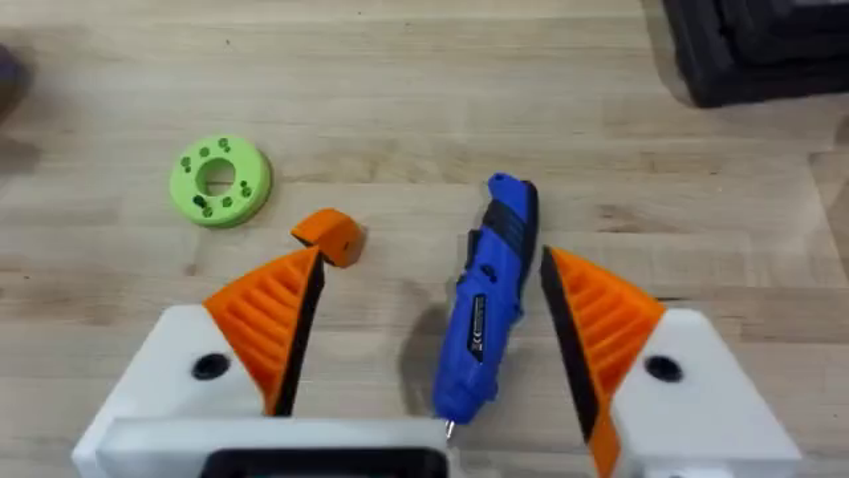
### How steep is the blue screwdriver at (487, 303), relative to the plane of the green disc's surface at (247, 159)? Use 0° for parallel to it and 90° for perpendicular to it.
3 degrees

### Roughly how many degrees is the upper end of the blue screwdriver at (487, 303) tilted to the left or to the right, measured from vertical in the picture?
Right by 15 degrees

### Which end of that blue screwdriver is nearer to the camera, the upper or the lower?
Lower

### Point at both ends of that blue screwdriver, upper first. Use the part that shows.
(521, 177) and (450, 438)

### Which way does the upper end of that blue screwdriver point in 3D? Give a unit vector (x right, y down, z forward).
(0.30, -0.91, 0.29)

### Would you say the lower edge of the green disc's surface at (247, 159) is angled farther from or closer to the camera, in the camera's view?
Closer

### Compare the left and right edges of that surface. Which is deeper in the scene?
Left

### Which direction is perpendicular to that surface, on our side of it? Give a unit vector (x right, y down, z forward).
(-0.07, -0.27, -0.96)

